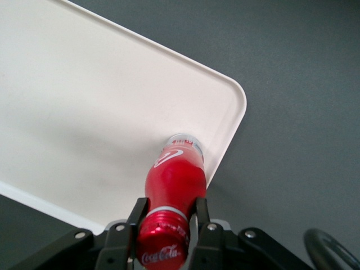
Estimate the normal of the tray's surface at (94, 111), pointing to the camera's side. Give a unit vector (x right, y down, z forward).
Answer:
(-0.02, 0.14, -0.99)
